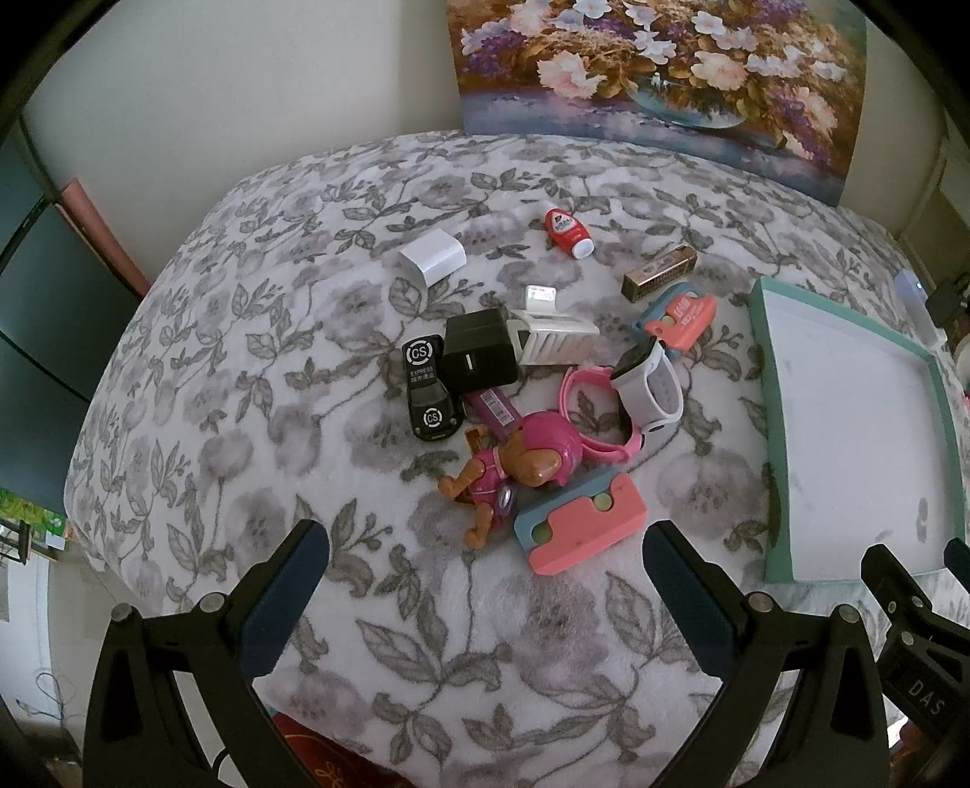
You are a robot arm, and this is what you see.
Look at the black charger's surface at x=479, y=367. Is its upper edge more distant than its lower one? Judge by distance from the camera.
No
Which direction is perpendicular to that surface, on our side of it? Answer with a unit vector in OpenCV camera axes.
x=0.05, y=0.56, z=-0.83
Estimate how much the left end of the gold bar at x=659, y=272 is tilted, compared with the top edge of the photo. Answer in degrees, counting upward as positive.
-30
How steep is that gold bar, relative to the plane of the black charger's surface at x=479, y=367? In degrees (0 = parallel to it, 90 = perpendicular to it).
21 degrees
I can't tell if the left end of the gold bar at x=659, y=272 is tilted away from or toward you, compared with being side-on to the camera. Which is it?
Toward
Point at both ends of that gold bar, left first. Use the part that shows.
x=622, y=294 and x=696, y=251
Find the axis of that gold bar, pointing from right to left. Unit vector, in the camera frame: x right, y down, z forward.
x=-0.83, y=0.54, z=-0.13
